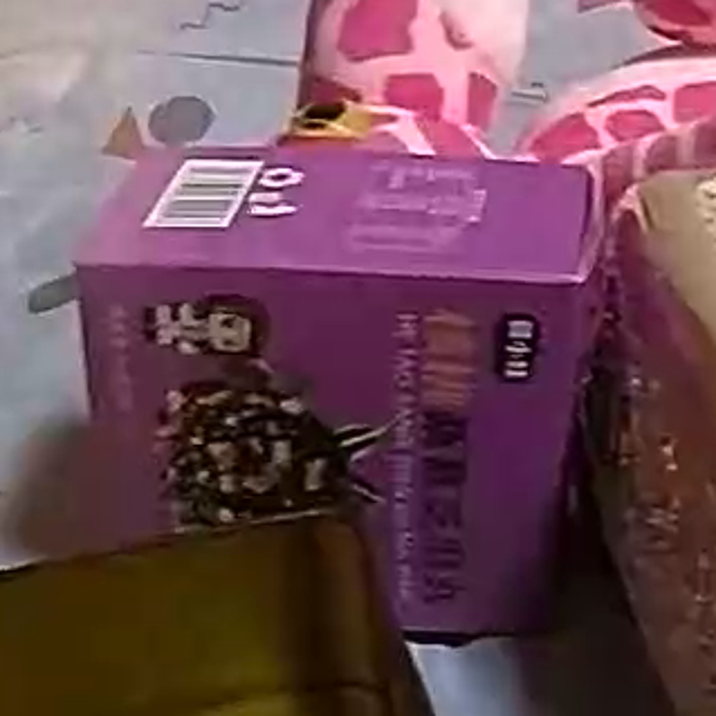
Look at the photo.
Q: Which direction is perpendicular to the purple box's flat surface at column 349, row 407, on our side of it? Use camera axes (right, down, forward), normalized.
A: [-0.14, 0.50, -0.85]
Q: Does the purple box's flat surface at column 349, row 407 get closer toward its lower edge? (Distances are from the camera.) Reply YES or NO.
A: NO
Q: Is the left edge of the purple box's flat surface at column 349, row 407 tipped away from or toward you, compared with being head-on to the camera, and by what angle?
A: away by 10°
